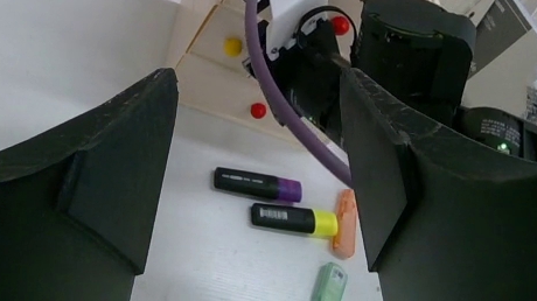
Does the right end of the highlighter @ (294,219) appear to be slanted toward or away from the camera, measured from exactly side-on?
away from the camera
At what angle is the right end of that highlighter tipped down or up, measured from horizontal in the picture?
7° down
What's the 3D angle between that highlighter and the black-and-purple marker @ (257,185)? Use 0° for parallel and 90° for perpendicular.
3°
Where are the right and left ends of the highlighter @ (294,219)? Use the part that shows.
(338,224) and (250,214)
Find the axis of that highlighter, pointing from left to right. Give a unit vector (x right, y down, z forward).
(0.89, 0.16, 0.43)
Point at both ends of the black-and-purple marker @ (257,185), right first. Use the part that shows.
(302,194) and (213,176)
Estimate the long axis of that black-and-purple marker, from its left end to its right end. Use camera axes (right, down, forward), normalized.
(0.89, 0.20, 0.41)
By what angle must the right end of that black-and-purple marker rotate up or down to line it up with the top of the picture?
turn it 11° up
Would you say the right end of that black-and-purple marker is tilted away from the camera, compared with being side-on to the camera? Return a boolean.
true
